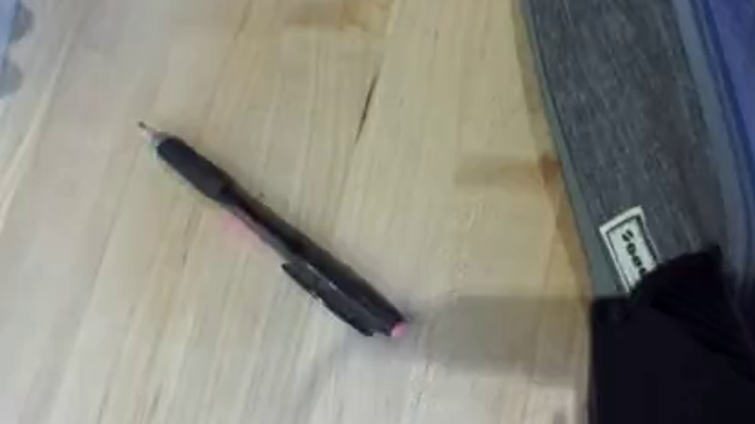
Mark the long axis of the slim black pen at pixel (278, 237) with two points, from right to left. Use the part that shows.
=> (398, 337) and (140, 122)
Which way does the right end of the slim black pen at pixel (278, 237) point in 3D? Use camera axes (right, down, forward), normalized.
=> x=0.71, y=0.59, z=-0.38
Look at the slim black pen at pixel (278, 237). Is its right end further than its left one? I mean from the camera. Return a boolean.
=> False
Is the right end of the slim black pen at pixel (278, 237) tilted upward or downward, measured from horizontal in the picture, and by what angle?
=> 40° down.
